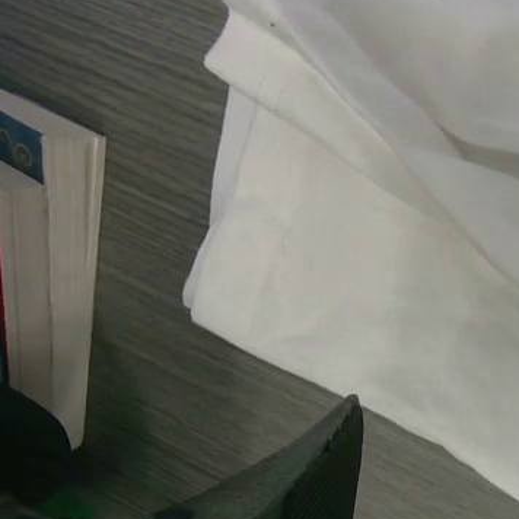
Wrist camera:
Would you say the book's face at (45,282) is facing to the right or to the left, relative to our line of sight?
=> Right.
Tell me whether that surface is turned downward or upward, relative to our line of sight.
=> Down.
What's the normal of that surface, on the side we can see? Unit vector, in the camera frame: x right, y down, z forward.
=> x=0.79, y=0.38, z=-0.48
